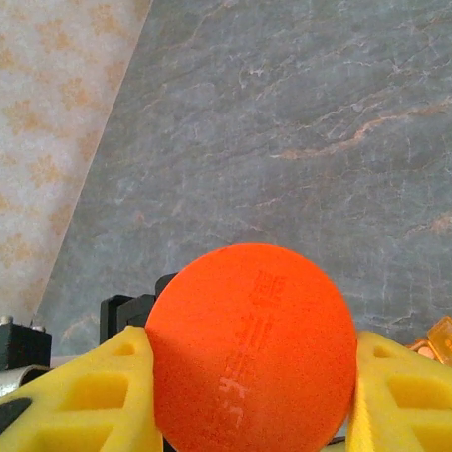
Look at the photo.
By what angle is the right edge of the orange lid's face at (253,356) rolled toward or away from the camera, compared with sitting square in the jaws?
0°
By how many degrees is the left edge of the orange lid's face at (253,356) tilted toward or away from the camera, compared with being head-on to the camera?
Away from the camera by 1°
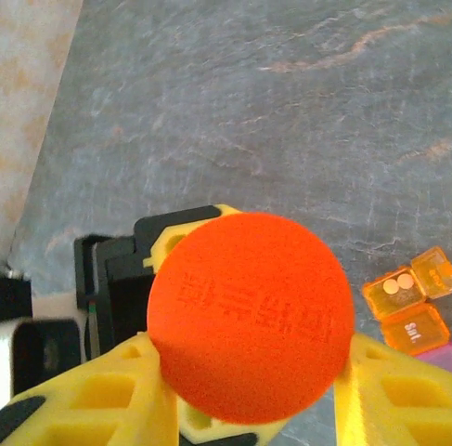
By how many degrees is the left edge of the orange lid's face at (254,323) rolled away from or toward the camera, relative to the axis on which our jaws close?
Toward the camera by 2°
